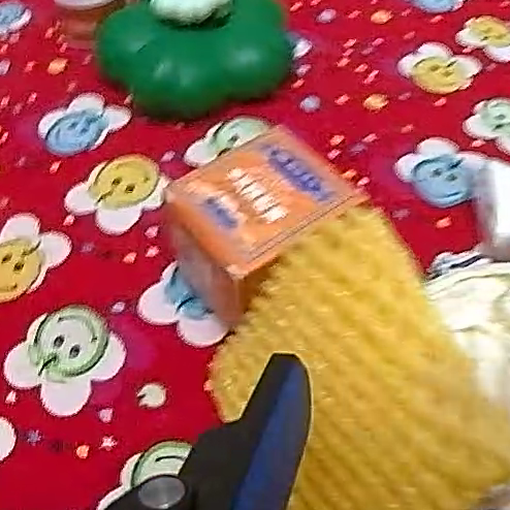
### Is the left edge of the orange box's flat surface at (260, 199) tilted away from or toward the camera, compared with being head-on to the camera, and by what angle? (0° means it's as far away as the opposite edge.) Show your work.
Normal (right, down, forward): [-0.04, -0.61, -0.79]
Result: 2 degrees away

